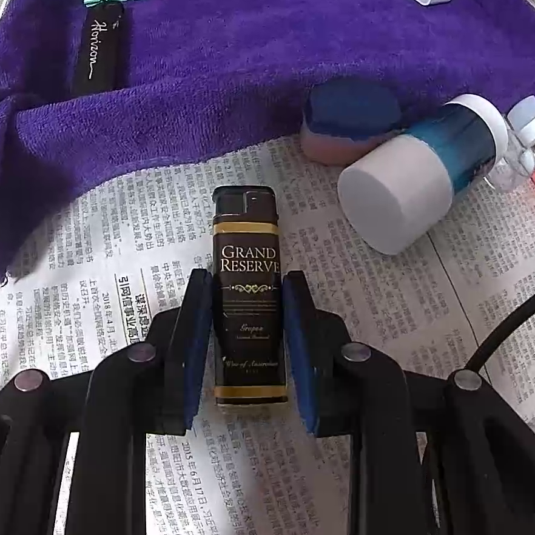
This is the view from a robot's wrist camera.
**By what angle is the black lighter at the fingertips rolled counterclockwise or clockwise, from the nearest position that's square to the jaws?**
1° counterclockwise

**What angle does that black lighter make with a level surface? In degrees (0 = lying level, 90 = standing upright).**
2°

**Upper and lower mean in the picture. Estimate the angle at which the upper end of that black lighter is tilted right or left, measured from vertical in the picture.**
1° left

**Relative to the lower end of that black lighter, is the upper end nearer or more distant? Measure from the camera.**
more distant

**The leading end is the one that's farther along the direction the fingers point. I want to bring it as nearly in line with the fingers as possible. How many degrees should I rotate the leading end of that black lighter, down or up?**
turn it 47° down

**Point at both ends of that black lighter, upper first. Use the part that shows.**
(248, 185) and (251, 404)

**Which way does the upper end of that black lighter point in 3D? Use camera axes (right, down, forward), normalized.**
[-0.03, -0.96, 0.27]

